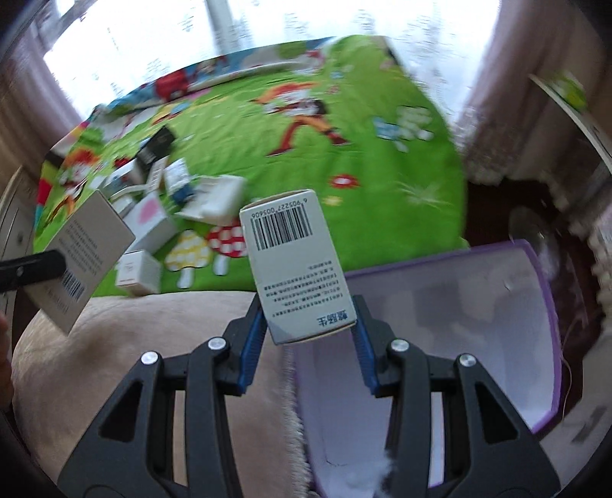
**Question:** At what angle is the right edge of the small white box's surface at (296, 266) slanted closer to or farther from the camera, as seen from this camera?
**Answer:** 6° closer to the camera

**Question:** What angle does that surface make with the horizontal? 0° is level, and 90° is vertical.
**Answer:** 18°

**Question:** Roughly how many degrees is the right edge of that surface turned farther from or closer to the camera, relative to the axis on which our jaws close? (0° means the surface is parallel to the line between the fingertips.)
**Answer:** 3° closer to the camera

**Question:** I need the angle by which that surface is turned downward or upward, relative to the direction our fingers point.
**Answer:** 26° upward

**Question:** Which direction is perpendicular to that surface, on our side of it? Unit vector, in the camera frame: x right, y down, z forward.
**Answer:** (-0.06, -0.15, -0.99)

